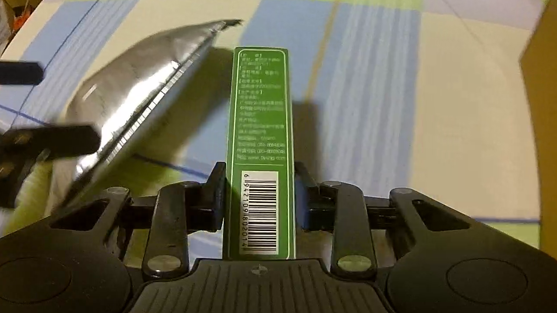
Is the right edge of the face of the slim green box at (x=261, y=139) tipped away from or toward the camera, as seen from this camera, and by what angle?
Away by 3°.

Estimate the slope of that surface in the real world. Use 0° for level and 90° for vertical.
14°.

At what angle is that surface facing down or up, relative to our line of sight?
Up by 22°.

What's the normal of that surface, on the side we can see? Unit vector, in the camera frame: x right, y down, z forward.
(0.10, -0.33, -0.94)

